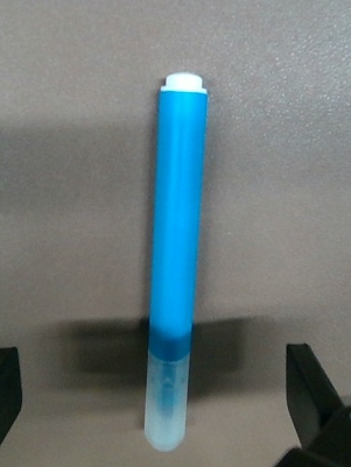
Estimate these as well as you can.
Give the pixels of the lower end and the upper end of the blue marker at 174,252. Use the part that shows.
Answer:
164,450 and 183,73
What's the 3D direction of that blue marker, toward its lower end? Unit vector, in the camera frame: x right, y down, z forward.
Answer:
x=-0.05, y=0.96, z=0.27
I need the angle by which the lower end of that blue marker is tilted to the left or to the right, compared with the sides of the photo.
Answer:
Left by 3 degrees
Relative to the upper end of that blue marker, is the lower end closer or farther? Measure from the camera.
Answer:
Farther
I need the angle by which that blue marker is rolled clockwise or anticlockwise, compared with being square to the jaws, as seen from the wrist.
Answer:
Clockwise by 4 degrees
